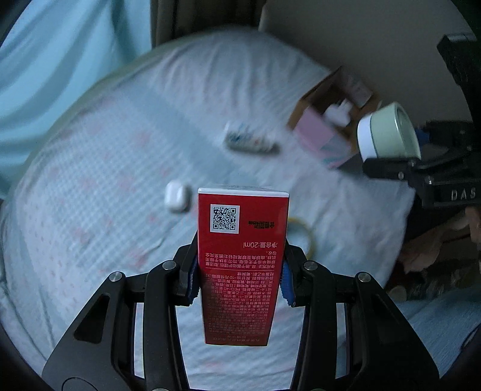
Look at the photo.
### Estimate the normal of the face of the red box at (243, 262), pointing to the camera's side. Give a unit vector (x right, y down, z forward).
(0.02, 0.08, -1.00)

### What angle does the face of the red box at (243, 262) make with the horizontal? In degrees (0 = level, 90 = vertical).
22 degrees

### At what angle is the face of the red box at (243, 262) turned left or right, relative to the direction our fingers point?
1 degree right

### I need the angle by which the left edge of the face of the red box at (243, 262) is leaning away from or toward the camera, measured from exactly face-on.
2 degrees toward

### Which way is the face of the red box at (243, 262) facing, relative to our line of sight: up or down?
down

